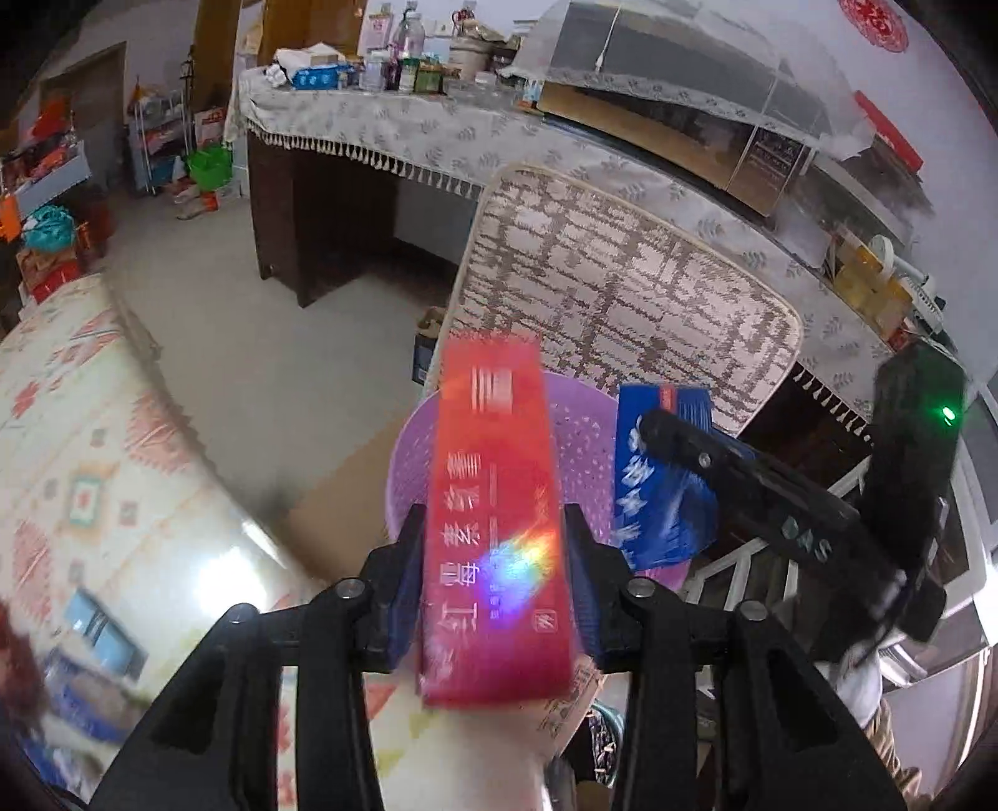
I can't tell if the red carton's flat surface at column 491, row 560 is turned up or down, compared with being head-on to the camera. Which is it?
Up.
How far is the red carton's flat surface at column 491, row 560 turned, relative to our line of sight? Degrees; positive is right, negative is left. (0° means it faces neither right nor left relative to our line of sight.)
0
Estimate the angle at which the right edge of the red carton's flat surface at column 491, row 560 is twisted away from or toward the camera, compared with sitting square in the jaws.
0 deg.
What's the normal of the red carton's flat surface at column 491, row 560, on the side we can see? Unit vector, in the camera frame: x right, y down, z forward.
(0.02, -0.62, -0.78)
